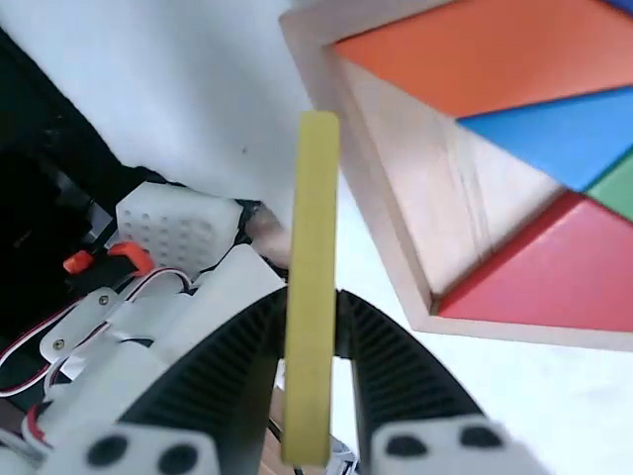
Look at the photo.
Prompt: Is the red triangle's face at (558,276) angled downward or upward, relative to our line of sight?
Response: downward

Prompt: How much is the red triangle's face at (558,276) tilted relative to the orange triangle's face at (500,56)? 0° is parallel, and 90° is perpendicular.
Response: 3°

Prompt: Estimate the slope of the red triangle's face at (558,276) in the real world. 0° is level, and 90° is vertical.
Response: 3°

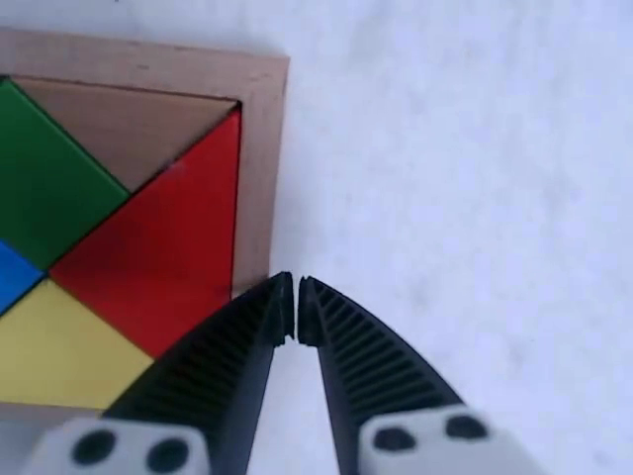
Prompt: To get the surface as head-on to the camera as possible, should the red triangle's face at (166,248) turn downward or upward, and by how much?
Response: turn it upward by 26°

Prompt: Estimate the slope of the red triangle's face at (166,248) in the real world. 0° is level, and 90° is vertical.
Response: 1°

